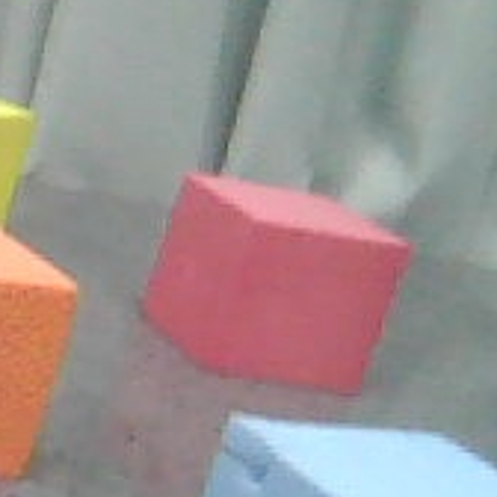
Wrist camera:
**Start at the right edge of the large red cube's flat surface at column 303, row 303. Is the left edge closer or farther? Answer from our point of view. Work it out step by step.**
Normal (right, down, forward): (0.41, 0.32, -0.85)
Result: Closer.

